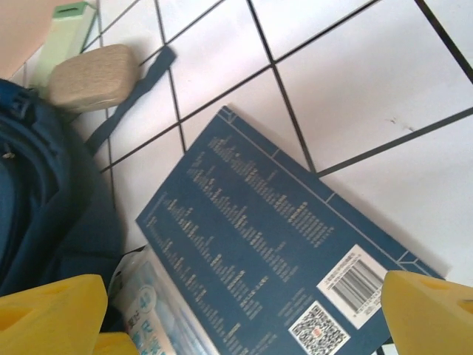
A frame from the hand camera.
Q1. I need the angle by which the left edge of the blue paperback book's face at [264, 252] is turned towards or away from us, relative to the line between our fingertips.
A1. 28° away from us

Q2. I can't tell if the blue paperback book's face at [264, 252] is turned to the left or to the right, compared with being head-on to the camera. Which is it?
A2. to the left

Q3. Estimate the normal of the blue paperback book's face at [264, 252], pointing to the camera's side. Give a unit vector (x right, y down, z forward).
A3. (-0.49, -0.25, -0.83)

